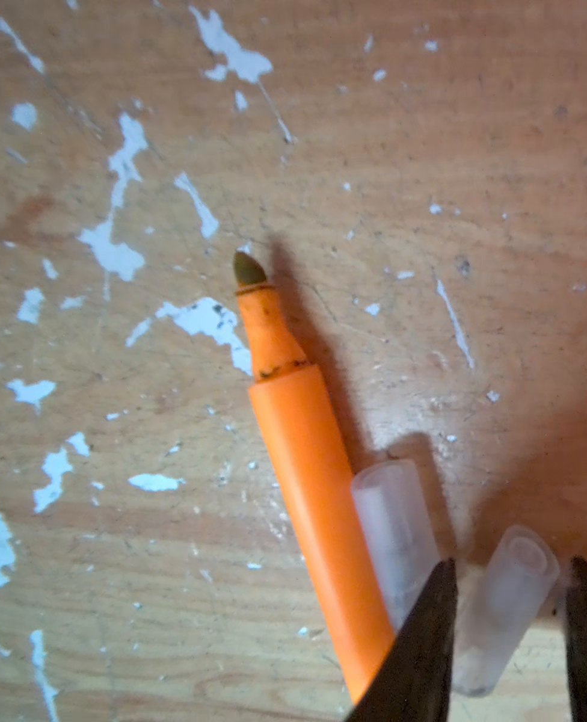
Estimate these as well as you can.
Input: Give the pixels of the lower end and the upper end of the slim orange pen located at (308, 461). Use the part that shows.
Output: (377, 687) and (245, 251)
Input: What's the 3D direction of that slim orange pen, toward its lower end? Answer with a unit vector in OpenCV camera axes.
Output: [0.28, 0.96, -0.01]
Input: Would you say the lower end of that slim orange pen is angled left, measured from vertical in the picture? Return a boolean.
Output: False
